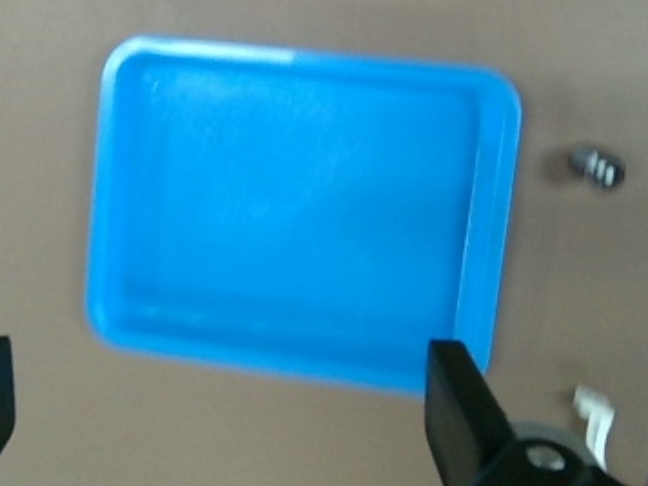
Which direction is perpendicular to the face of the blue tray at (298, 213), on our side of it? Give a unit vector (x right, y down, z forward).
x=-0.04, y=0.25, z=-0.97
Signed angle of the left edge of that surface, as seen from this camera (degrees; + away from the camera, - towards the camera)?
5
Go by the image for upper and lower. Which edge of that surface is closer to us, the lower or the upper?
upper
